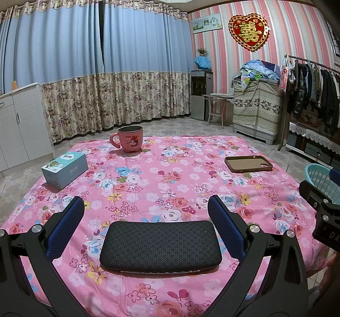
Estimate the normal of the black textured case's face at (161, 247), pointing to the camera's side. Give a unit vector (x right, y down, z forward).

[0.00, -0.89, -0.45]

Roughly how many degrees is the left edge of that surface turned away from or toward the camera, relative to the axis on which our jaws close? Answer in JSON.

{"direction": "away", "degrees": 5}

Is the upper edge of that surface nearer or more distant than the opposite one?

More distant

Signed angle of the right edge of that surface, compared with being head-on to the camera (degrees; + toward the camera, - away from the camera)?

0

